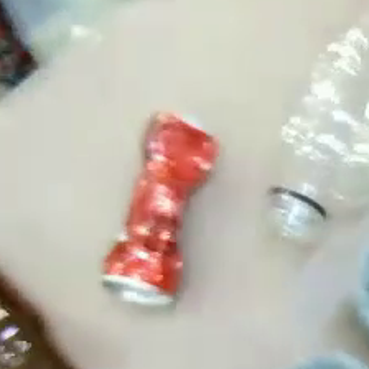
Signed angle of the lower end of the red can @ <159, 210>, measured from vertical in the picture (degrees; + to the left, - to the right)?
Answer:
17
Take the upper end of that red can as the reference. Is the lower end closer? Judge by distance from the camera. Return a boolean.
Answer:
True
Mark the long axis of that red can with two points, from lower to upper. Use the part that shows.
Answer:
<134, 303> and <190, 120>
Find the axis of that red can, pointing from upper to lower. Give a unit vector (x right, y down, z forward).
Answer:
[-0.27, 0.85, -0.46]
